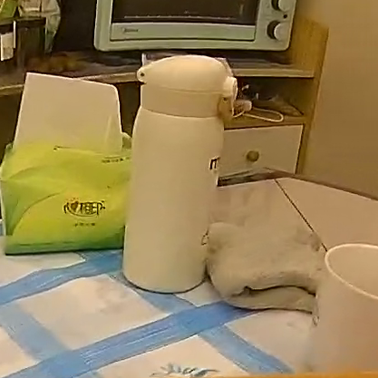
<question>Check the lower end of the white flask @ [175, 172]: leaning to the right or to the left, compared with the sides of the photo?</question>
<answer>To the left.</answer>
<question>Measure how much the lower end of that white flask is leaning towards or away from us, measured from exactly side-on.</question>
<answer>Away from us by 18 degrees.</answer>
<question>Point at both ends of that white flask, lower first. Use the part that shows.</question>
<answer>[159, 292] and [192, 54]</answer>
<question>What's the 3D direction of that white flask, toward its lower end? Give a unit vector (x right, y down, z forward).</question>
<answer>(-0.13, 0.94, 0.32)</answer>
